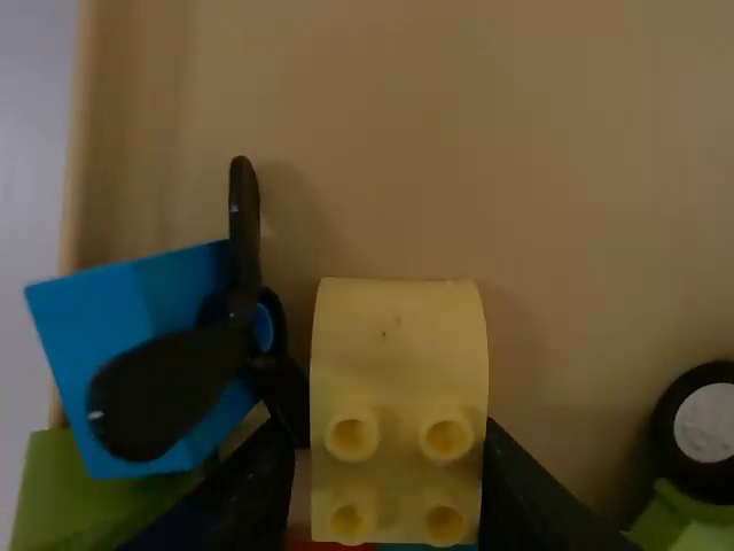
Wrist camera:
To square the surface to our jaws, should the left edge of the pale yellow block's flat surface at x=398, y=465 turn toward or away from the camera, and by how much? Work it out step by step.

Normal (right, down, forward): [0.00, 0.09, -1.00]
Line between the fingertips: [1.00, -0.01, -0.03]
Result: Turn it away from the camera by 1°

